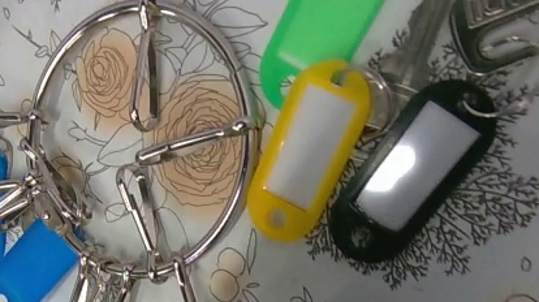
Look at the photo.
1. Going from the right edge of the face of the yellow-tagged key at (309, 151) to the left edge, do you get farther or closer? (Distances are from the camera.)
farther
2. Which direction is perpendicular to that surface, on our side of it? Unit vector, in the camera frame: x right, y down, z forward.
(-0.41, 0.04, -0.91)
